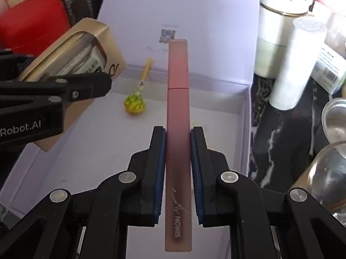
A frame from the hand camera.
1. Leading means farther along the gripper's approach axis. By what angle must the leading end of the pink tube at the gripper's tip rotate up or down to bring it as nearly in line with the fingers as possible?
turn it down by 40°
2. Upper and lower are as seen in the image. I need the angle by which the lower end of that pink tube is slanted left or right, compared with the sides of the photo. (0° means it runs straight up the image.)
0°
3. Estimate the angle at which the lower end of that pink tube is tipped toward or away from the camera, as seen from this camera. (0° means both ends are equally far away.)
toward the camera by 21°
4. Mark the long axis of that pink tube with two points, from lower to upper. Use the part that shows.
column 178, row 252 and column 178, row 39
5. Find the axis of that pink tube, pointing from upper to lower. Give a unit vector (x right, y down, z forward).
[-0.01, 0.93, -0.36]
